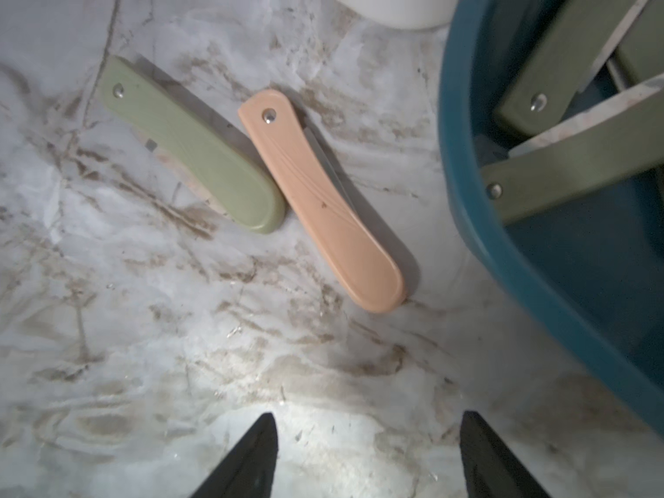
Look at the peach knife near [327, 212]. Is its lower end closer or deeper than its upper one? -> Closer
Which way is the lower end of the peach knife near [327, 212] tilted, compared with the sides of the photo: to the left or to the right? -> To the right
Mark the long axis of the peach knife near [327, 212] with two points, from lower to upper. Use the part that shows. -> [390, 311] and [254, 95]
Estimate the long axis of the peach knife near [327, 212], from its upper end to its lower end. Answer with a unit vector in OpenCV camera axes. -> [0.54, 0.82, -0.20]
